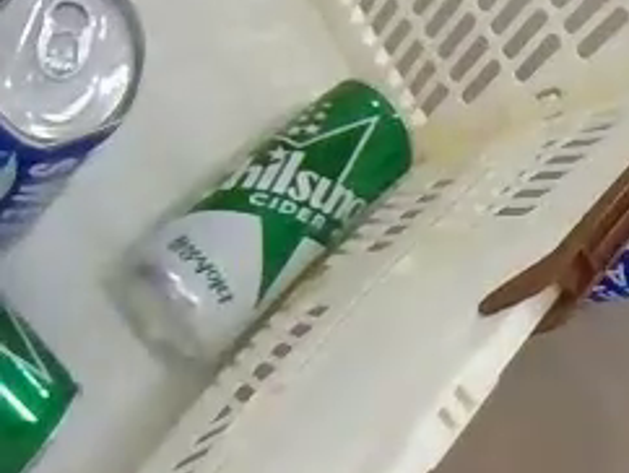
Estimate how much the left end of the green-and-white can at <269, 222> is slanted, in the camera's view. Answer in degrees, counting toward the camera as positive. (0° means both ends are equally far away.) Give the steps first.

Ends: left <151, 343>; right <394, 108>
Axis, right to left (right, down, forward): [-0.63, 0.60, -0.49]
Result: 29

